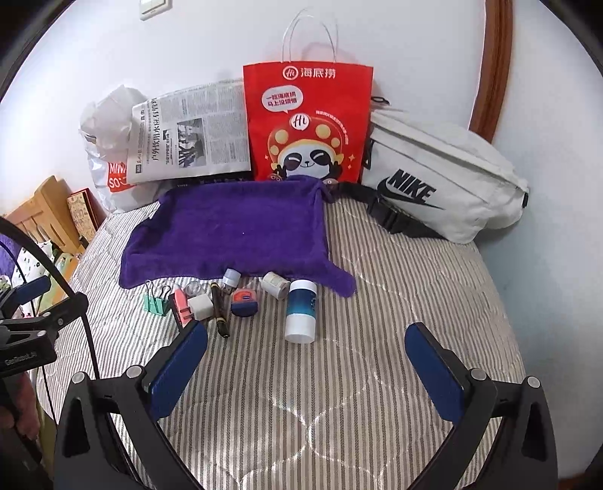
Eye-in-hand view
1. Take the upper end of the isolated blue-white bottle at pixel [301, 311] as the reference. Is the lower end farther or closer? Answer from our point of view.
closer
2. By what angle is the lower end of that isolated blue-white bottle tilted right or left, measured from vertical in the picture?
left by 3°
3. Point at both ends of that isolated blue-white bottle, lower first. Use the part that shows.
[299, 343] and [303, 279]
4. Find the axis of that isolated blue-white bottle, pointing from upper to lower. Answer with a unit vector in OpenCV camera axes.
x=-0.05, y=0.75, z=-0.66
